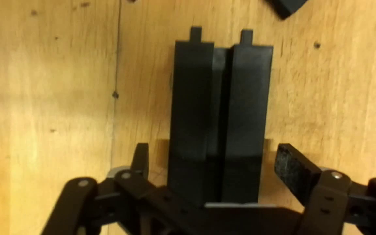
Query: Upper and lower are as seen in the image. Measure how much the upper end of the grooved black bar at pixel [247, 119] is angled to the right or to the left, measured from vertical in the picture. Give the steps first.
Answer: Ends: upper [252, 32]; lower [241, 204]
Result: Right by 4 degrees.
